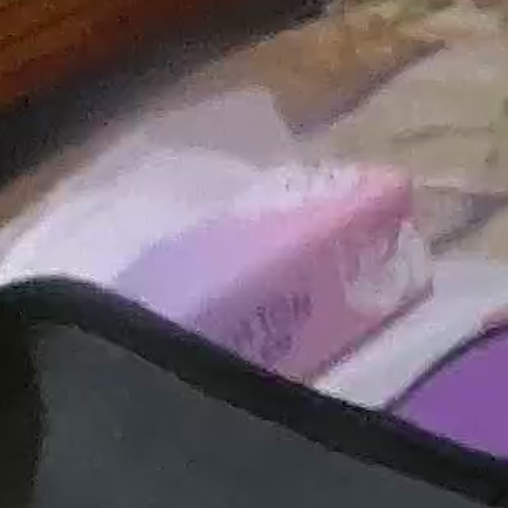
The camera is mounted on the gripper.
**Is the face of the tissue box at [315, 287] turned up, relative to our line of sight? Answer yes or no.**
No.

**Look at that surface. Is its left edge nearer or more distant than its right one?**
Nearer.

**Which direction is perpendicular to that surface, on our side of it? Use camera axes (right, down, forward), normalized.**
[0.60, 0.12, -0.79]

